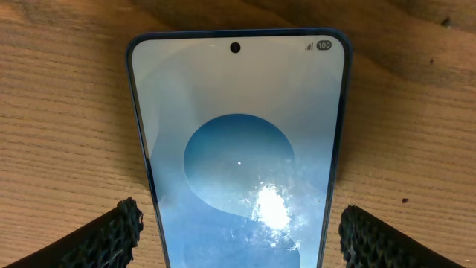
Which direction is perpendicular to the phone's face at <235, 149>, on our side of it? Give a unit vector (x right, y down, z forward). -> x=-0.04, y=0.38, z=-0.92
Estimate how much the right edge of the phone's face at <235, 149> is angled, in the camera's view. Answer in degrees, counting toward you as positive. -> 3
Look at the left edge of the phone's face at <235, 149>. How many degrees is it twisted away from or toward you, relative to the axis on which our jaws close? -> away from me by 2°
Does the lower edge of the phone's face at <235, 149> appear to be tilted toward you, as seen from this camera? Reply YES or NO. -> NO
